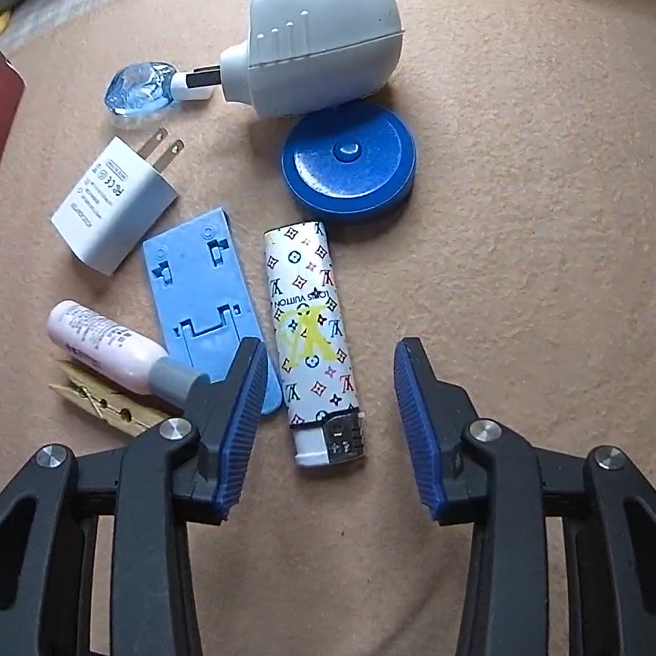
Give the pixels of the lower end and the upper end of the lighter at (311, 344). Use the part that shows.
(329, 464) and (294, 223)
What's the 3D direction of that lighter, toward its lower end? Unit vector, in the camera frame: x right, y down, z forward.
[0.15, 0.98, -0.16]
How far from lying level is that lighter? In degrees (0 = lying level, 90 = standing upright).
1 deg.
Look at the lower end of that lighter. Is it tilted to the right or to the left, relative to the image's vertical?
Right.
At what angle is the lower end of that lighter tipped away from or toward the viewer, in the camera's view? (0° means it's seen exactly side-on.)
8 deg toward.
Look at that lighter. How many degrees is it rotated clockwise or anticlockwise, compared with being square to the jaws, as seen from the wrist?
11 deg anticlockwise.
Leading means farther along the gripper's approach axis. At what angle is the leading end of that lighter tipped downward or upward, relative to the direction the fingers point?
54 deg up.
